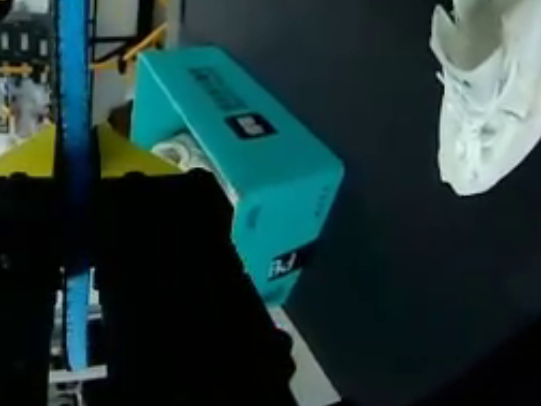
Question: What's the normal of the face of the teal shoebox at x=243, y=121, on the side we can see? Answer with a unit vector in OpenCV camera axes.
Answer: [0.21, -0.74, -0.64]

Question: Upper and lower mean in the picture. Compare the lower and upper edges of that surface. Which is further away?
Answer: The upper edge.

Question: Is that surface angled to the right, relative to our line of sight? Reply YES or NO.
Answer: YES

